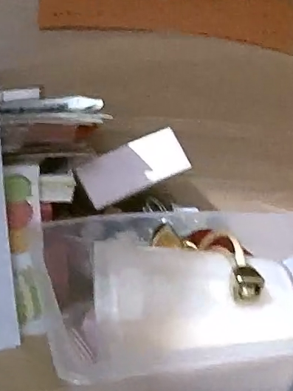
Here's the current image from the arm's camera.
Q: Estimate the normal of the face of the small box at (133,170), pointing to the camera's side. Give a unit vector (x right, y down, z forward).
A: x=0.17, y=-0.08, z=-0.98
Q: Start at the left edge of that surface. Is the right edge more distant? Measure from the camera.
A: Yes.
